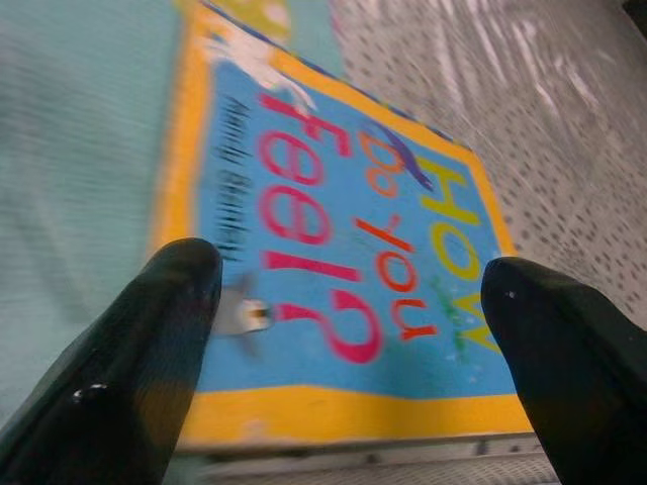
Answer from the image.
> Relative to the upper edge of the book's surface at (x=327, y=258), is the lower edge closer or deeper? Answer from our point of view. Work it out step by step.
Normal (right, down, forward): x=0.54, y=-0.49, z=-0.68
Result: closer
